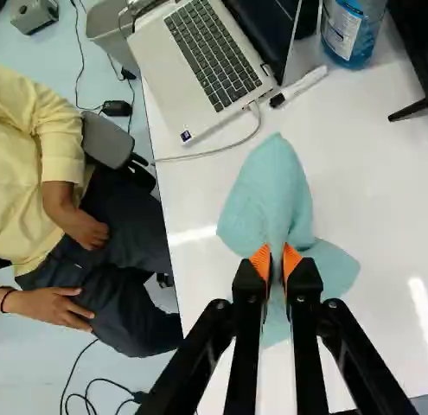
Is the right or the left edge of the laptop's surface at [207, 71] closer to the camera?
the right edge
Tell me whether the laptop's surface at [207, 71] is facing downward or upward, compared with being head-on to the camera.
upward
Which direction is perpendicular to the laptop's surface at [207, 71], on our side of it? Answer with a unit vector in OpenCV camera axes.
(-0.41, -0.16, -0.90)
